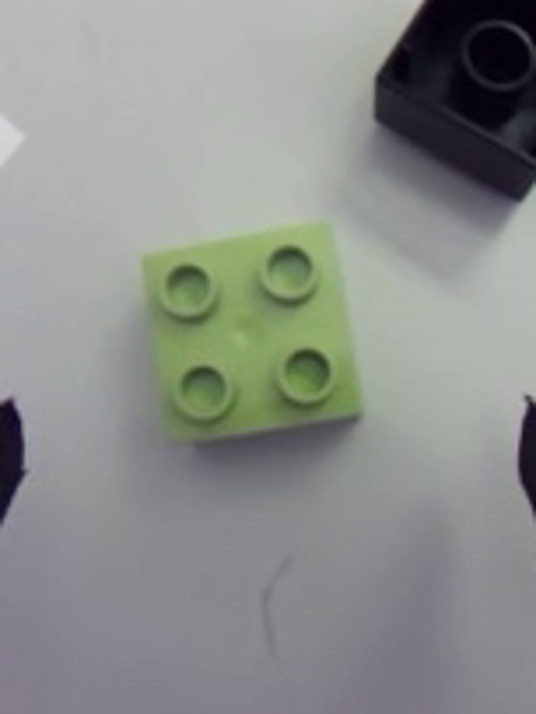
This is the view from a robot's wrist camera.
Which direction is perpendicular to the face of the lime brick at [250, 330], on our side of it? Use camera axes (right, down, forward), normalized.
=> (-0.10, -0.06, -0.99)
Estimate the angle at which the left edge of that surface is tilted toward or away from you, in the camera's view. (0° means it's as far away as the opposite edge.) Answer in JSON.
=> {"direction": "away", "degrees": 7}
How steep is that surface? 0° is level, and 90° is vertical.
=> 1°
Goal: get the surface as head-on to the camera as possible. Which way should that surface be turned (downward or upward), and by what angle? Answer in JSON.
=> {"turn": "down", "degrees": 5}
